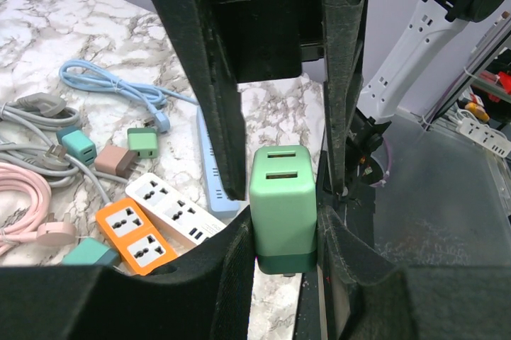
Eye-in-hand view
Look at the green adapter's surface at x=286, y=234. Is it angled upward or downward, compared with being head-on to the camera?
downward

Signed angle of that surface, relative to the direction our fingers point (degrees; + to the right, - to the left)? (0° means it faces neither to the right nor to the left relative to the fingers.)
2

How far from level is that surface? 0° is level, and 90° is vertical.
63 deg

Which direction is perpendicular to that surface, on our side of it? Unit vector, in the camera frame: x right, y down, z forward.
[-0.09, 0.39, -0.92]

